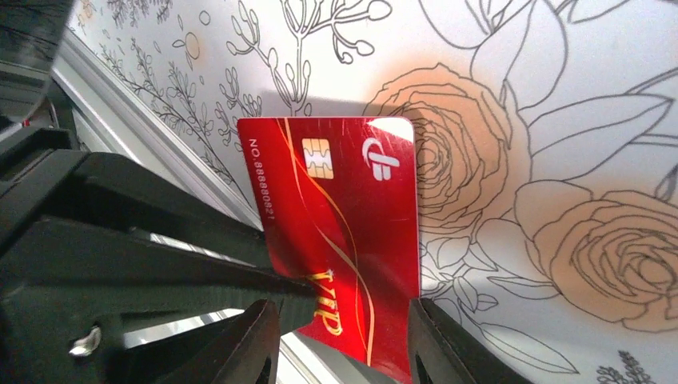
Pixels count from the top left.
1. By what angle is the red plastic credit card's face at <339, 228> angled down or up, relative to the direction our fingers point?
1 degree down.
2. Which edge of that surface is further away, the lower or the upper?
Lower.
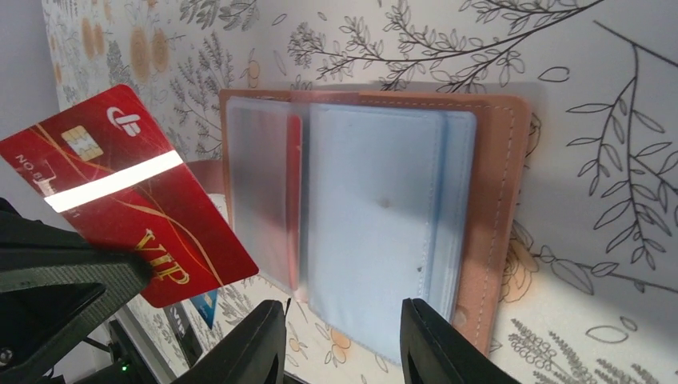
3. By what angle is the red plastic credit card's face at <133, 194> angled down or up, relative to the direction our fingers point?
5 degrees down.
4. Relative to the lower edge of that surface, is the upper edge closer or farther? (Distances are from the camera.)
Closer.
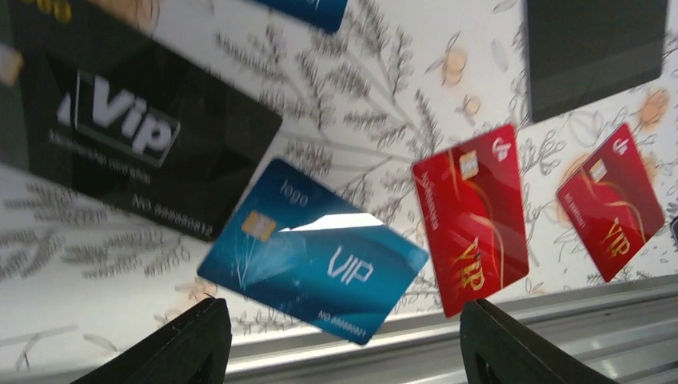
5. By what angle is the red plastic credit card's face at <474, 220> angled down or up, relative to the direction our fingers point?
8 degrees up.
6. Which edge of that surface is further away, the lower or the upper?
Lower.
